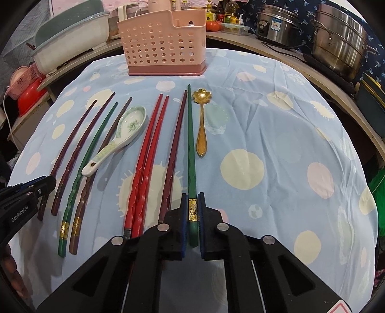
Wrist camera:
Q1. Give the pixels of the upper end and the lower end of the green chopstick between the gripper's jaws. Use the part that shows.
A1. 189,84 and 194,247

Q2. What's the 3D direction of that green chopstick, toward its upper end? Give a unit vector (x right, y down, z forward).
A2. [-0.03, -0.78, 0.62]

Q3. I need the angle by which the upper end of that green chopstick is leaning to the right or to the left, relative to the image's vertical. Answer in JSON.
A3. {"direction": "left", "degrees": 2}

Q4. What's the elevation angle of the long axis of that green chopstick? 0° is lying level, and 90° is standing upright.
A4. 3 degrees

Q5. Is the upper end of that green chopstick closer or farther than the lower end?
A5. farther

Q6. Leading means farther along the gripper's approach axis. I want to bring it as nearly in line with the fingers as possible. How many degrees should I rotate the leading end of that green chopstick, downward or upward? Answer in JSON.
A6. {"turn": "down", "degrees": 39}

